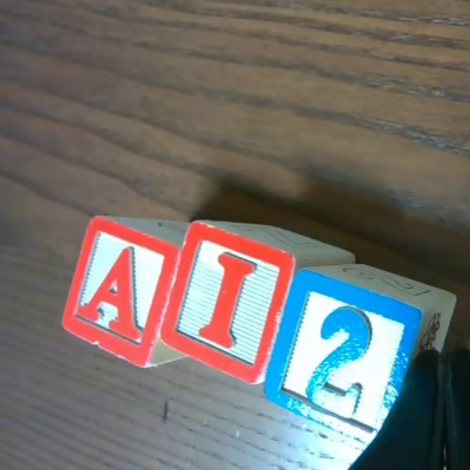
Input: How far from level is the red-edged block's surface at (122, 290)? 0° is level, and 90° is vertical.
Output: 3 deg.
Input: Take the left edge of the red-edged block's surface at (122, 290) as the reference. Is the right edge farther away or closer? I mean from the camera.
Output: Closer.
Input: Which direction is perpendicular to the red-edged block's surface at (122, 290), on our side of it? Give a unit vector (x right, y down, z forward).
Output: (-0.63, -0.09, -0.77)
